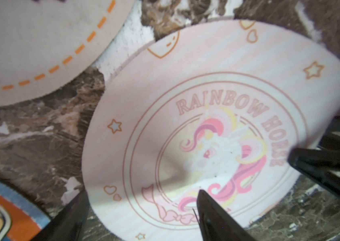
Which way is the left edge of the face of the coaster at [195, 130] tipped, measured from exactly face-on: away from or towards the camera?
Towards
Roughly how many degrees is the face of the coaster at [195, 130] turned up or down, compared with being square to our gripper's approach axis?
Up by 7 deg
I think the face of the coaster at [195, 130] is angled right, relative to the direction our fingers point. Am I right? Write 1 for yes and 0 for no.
1
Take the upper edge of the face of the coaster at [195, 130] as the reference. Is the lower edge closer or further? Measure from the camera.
Further
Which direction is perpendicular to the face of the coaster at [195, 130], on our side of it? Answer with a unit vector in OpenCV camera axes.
(0.34, 0.33, -0.88)
